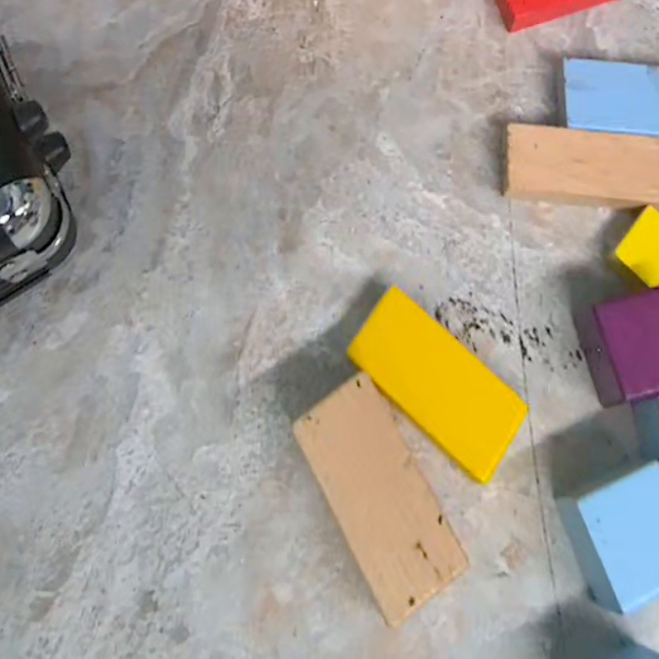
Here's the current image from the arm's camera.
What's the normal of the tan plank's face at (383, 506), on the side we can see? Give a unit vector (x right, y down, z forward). (-0.03, -0.12, -0.99)
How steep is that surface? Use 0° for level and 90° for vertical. 2°
